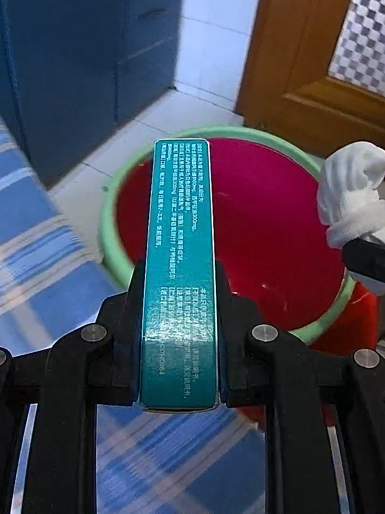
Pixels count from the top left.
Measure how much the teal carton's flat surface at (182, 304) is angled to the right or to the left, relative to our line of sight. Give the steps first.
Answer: Normal (right, down, forward): [0.05, -0.47, -0.88]
Result: 1 degree to the right
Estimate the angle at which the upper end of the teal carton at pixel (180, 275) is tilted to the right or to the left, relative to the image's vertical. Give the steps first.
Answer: Ends: upper (182, 138); lower (177, 411)
Result: 1 degree to the right
